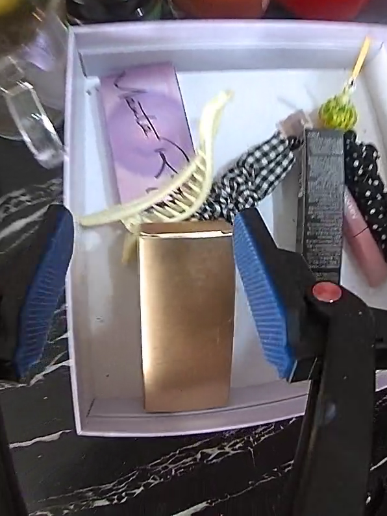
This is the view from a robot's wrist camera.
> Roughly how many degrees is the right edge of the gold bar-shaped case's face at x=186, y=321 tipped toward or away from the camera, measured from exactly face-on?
5° away.
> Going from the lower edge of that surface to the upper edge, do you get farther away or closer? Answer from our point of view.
Closer.
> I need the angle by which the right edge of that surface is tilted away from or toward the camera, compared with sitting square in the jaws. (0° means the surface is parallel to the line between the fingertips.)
2° toward.
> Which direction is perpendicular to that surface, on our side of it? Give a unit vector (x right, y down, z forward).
(0.10, 0.26, -0.96)
